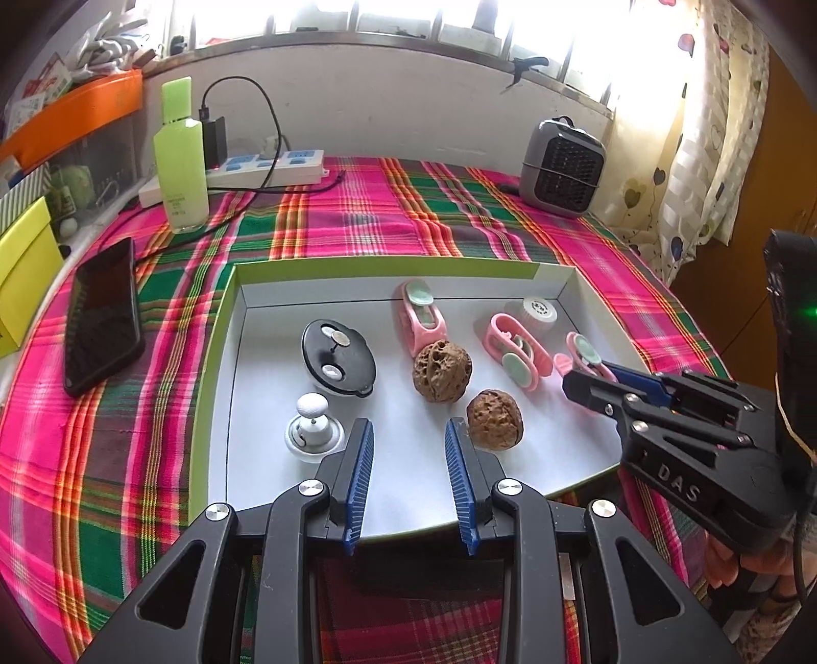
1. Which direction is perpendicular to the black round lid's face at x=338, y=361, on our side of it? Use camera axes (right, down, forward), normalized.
(0.61, -0.60, -0.52)
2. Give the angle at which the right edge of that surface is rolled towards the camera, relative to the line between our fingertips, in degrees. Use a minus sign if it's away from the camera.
-37
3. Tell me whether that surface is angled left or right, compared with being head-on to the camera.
right
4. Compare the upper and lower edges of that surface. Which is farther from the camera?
upper
